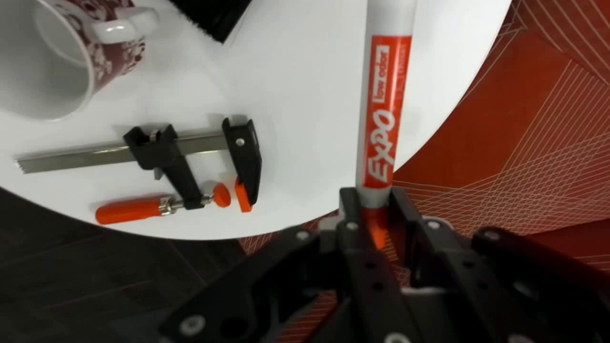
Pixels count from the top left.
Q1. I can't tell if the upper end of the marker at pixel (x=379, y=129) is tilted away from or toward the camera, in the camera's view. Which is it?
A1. Toward.

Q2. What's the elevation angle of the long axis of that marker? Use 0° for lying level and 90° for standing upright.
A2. 9°.

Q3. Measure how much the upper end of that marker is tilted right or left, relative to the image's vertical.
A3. Right by 5°.

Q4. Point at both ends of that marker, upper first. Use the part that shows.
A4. (x=389, y=0) and (x=369, y=247)

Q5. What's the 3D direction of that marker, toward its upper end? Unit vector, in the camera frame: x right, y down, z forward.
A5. x=-0.02, y=-0.90, z=-0.44

